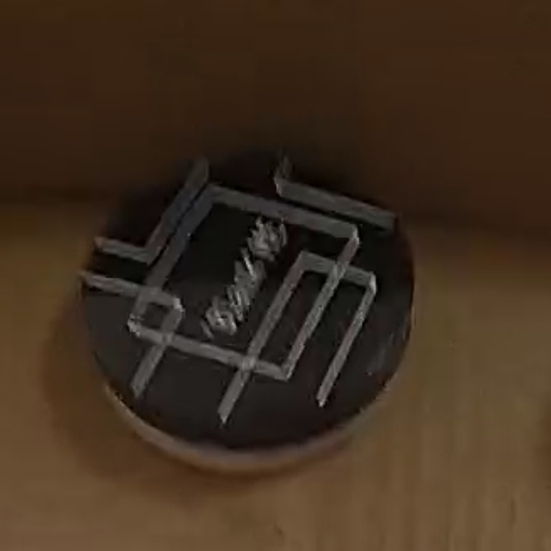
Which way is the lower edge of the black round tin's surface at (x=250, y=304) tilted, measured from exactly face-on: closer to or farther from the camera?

Closer

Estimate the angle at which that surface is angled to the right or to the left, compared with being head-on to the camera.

1° left

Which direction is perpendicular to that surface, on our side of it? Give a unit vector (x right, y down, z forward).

(0.01, -0.55, -0.83)

